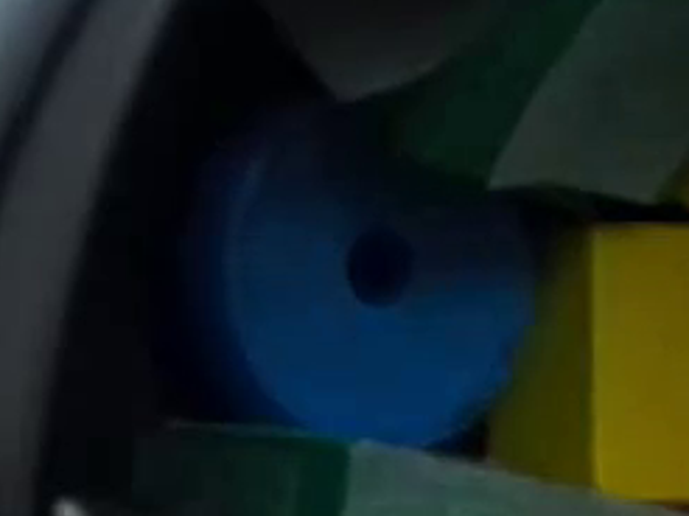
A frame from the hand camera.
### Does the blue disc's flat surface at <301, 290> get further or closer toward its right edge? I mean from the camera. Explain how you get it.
Normal (right, down, forward): (0.48, -0.03, -0.88)
Result: Further.

